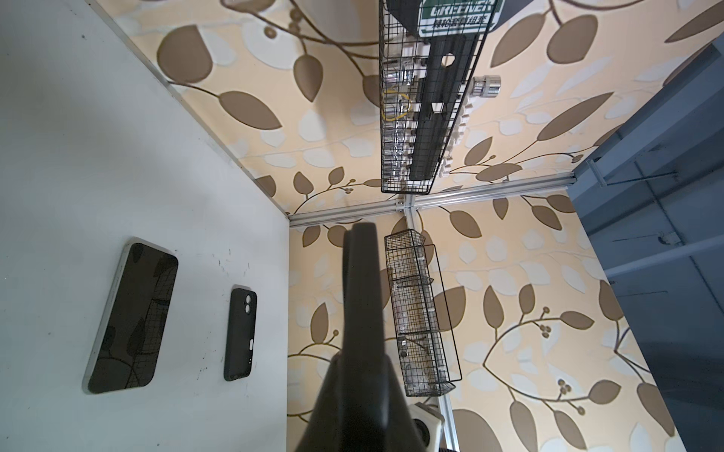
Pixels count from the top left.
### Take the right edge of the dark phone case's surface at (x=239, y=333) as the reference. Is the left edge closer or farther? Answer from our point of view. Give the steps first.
Normal (right, down, forward): x=0.99, y=-0.14, z=-0.09
Result: Closer

